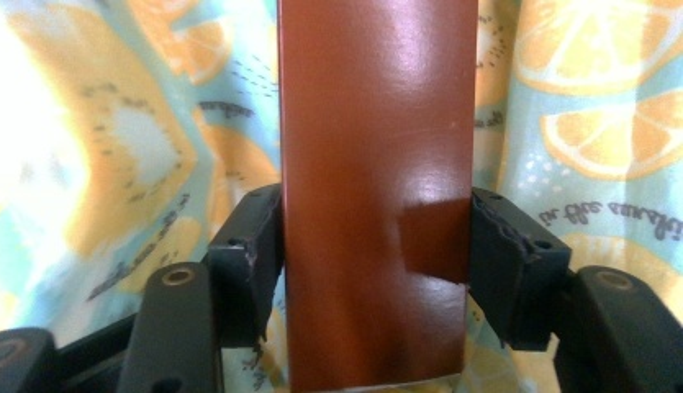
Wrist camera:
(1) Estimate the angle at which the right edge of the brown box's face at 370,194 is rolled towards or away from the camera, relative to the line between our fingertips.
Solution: Away by 5 degrees.
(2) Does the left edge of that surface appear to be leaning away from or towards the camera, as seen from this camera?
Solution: Towards.
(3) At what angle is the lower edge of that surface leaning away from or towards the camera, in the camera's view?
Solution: Away by 4 degrees.
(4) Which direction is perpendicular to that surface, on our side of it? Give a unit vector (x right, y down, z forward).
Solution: (0.10, 0.07, -0.99)
